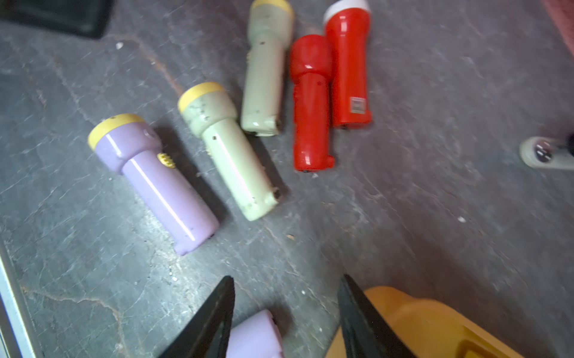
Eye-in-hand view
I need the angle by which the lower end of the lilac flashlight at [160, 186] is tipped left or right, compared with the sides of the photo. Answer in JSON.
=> {"direction": "right", "degrees": 38}
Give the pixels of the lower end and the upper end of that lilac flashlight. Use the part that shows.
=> [204, 242] and [108, 118]
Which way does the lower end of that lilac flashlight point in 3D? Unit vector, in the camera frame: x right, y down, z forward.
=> x=0.61, y=0.79, z=0.09
